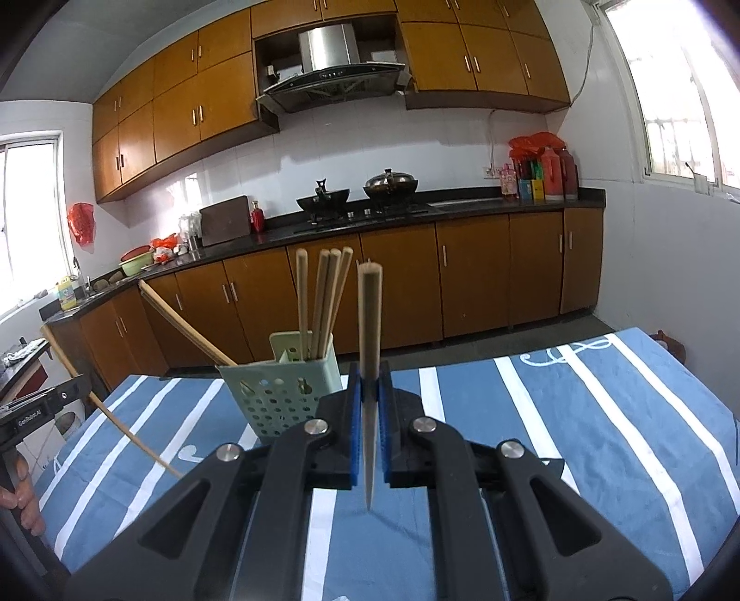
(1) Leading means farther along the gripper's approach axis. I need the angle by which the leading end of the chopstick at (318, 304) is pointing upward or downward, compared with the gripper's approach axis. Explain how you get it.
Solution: Ends: lower (312, 359); upper (325, 249)
Axis, upper to lower (right, down, forward): x=-0.21, y=0.72, z=0.66
Fingers: x=-0.01, y=-0.25, z=0.97
Result: 62 degrees down.
